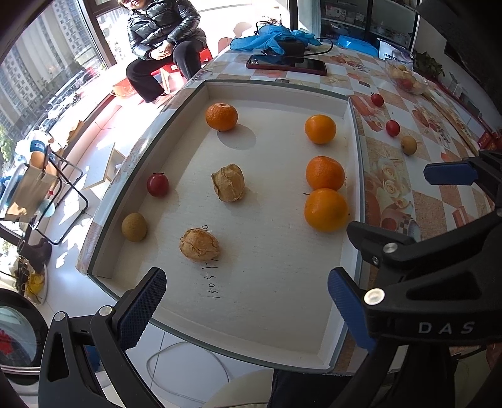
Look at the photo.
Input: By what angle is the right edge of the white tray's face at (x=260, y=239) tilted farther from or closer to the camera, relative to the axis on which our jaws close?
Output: Closer by 6°.
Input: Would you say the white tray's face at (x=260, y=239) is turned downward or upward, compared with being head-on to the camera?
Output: Up.
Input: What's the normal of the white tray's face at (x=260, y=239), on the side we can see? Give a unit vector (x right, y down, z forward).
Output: (-0.06, -0.47, -0.88)
